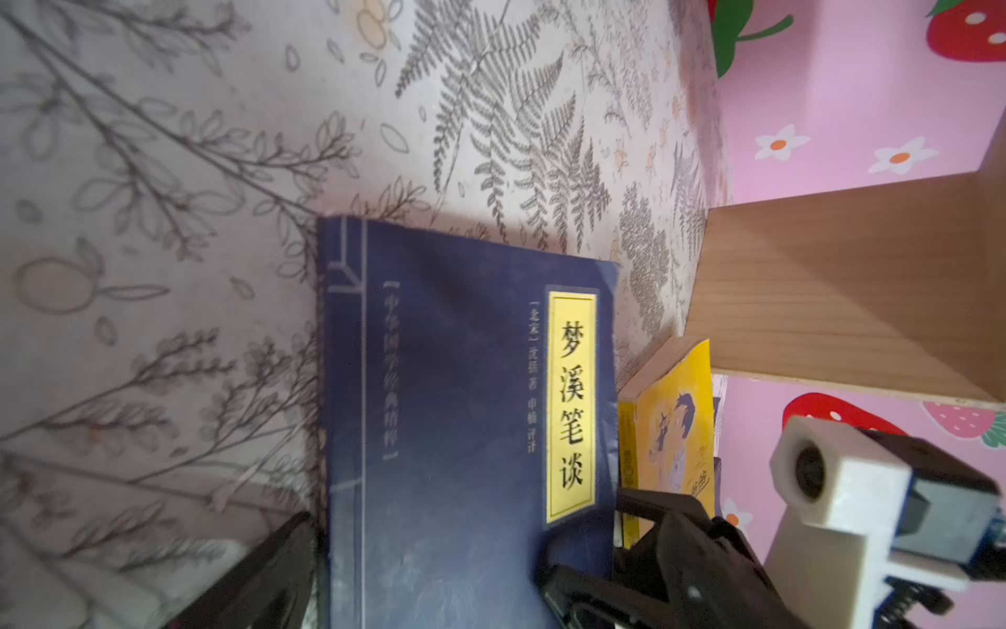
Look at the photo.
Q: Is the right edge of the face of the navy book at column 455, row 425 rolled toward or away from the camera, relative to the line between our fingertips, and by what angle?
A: away by 39 degrees
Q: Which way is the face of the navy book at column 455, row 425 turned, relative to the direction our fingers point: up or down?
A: up
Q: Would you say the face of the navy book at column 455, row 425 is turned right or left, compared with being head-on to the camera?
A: right
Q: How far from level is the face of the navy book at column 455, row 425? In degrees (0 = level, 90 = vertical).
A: 8 degrees
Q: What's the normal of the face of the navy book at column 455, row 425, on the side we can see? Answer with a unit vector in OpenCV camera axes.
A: [0.67, 0.01, -0.74]
